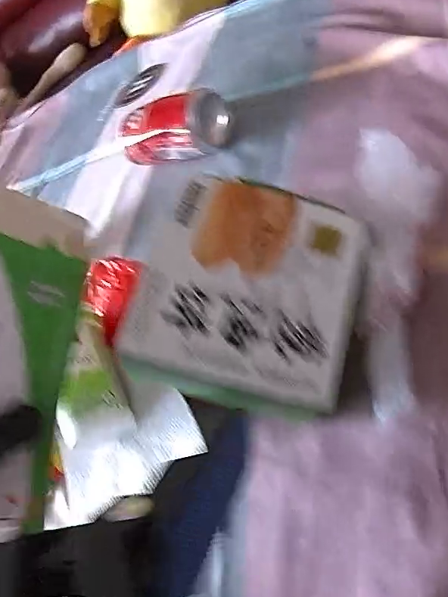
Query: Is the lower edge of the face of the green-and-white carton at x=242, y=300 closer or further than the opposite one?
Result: closer
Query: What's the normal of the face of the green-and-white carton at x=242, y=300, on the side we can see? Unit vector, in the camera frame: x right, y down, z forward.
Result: x=0.00, y=-0.33, z=-0.94
